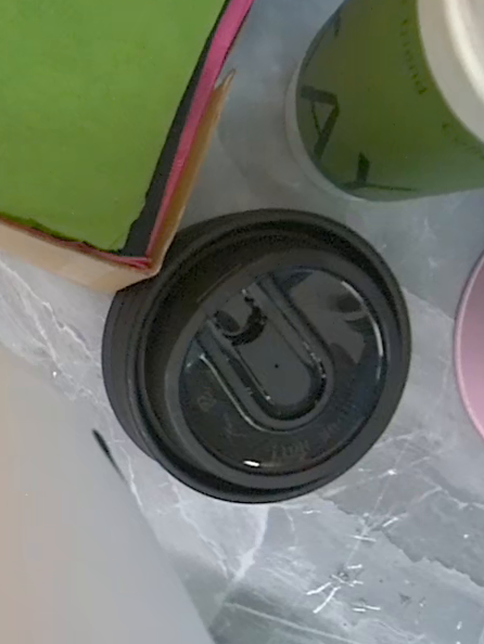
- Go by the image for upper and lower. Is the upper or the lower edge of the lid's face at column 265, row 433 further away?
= Lower
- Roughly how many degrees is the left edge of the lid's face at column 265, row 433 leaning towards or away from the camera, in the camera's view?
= Towards by 20 deg
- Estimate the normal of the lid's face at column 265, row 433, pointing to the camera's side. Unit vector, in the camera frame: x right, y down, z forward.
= (0.31, 0.13, -0.94)
